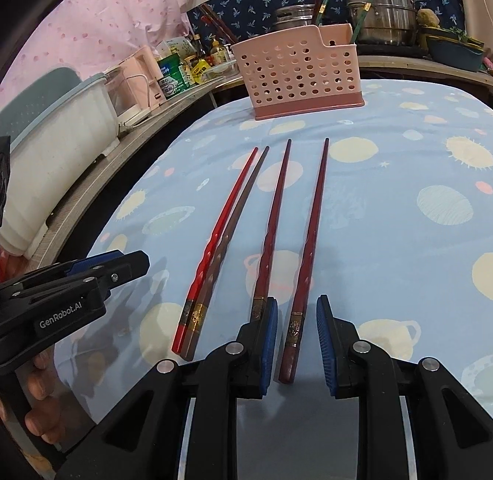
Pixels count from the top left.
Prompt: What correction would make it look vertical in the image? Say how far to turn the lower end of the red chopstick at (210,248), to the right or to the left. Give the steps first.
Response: Ends: lower (175,353); upper (257,147)
Result: Turn it to the right by 22 degrees.

